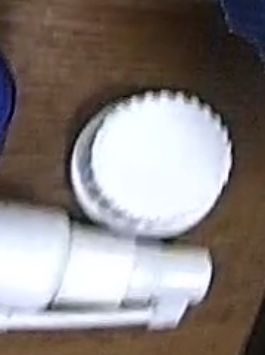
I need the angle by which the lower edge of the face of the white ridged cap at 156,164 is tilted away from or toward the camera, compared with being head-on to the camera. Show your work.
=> Normal (right, down, forward): x=0.27, y=-0.23, z=-0.94
Result: toward by 15°
